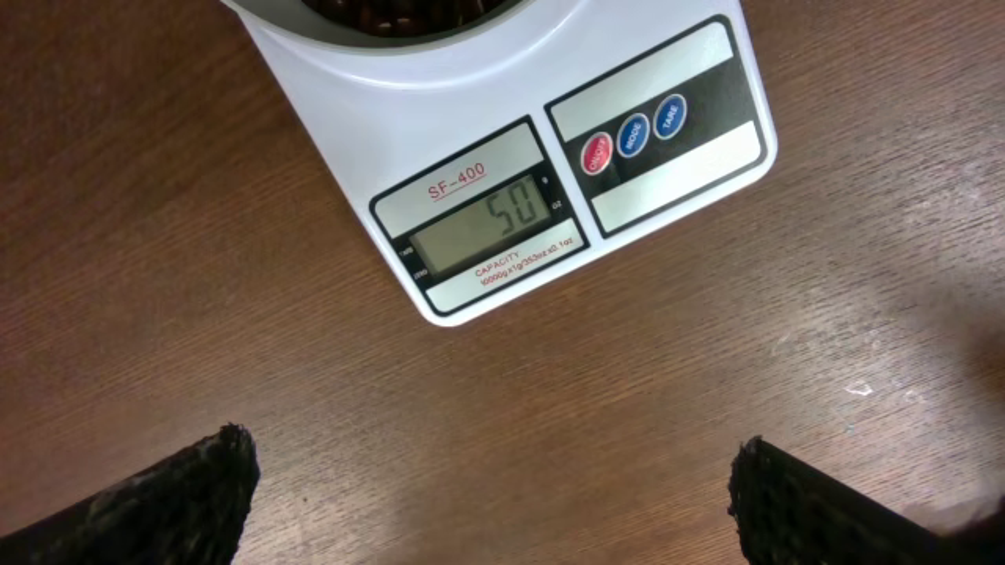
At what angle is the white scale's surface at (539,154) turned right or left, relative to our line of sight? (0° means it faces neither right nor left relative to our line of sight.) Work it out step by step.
Normal (right, down, forward): x=0.03, y=0.36, z=-0.93
Result: Right by 6 degrees
